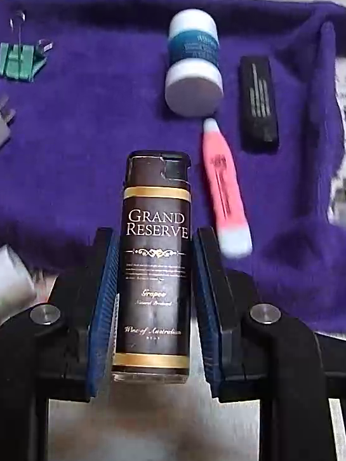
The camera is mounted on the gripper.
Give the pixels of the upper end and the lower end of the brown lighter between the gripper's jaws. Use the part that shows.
(158,150) and (154,382)

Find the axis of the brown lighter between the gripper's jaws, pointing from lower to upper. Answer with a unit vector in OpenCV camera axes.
(0.00, -0.94, 0.34)

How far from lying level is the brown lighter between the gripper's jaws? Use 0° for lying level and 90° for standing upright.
7°

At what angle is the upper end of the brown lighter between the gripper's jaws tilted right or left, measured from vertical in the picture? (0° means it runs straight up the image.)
1° right

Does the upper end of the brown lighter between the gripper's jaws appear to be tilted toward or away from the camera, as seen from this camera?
away from the camera

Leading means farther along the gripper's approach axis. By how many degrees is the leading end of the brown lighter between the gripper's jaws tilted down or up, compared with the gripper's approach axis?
42° up

